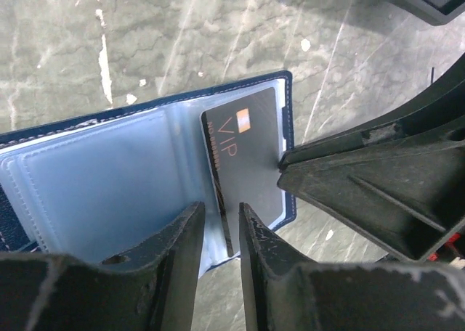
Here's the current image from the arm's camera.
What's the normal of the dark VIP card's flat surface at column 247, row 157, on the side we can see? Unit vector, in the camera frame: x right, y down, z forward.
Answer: (0.67, 0.20, -0.71)
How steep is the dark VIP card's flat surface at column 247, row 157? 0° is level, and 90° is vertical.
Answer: 6°.
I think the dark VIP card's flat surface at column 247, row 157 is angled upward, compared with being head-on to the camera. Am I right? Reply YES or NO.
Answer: NO
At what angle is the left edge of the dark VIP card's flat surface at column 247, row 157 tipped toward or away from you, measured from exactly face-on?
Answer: 46° toward.
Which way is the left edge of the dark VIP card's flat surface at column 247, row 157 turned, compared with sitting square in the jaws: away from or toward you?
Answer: Toward.
